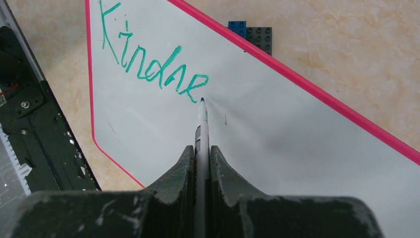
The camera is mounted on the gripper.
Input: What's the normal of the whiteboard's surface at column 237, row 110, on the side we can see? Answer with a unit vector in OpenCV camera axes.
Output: (-0.51, 0.46, -0.73)
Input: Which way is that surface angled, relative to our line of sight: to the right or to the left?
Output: To the left
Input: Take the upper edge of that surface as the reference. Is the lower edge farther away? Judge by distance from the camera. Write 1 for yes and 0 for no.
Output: 1
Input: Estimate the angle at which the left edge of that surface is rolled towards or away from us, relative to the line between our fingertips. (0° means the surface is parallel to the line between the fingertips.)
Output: Away from us by 31°
